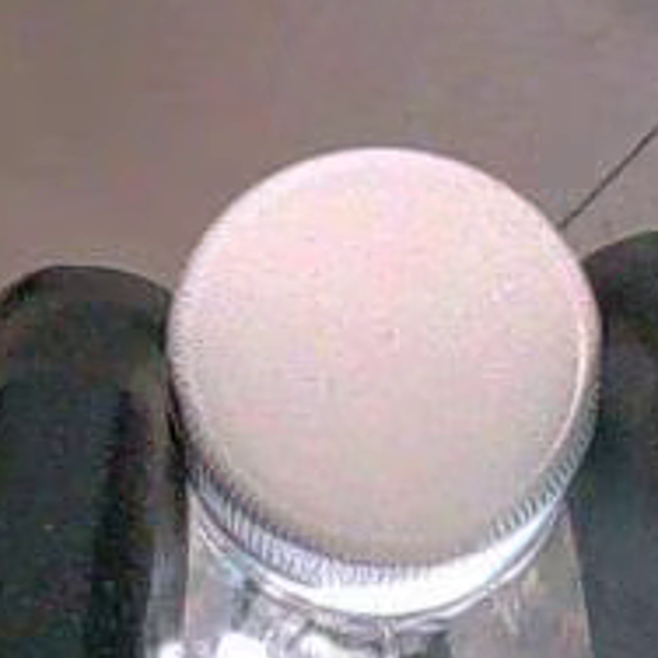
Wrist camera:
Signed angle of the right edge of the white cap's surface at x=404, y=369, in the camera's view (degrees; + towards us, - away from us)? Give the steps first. Normal (right, down, forward): [0.01, -0.36, -0.93]
Result: -4
